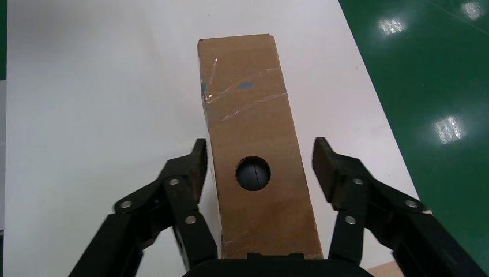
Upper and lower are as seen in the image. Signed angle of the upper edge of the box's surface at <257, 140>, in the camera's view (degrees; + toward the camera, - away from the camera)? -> -16
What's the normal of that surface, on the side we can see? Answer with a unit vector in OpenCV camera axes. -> [0.05, -0.28, -0.96]
